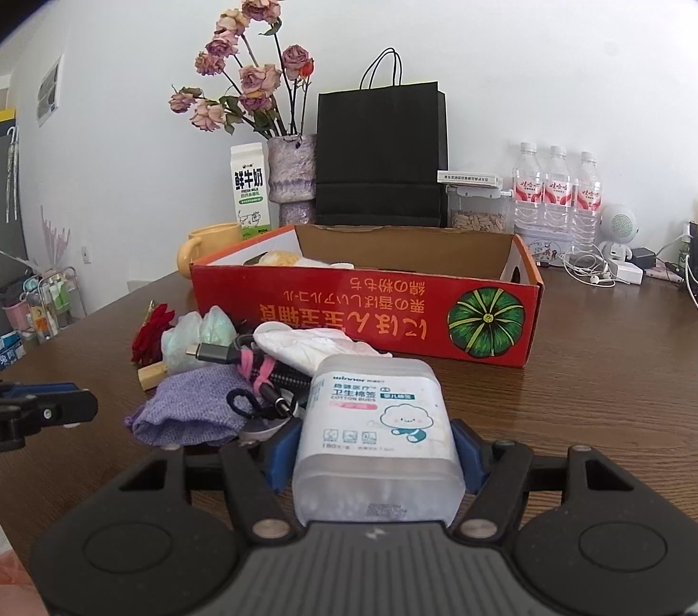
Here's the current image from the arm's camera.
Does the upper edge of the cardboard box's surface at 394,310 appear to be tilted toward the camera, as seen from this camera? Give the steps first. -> Normal (right, down, forward): (-0.34, 0.41, -0.84)
Result: Yes
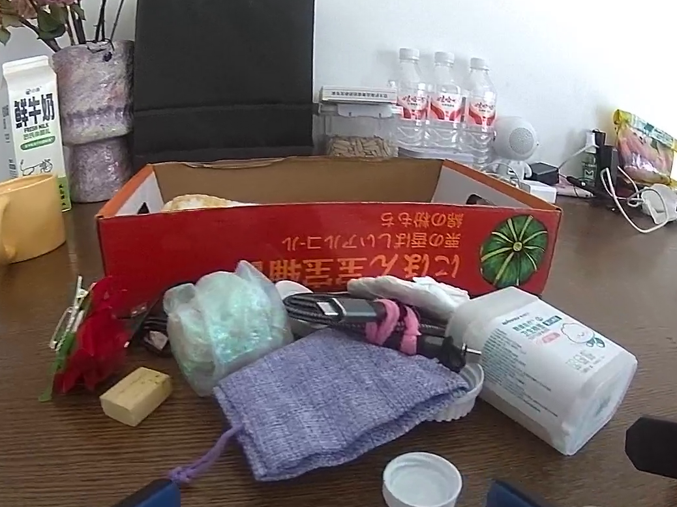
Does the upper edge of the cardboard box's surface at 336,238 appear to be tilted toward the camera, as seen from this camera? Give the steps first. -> Normal (right, down, forward): (0.21, 0.37, -0.91)
Result: Yes
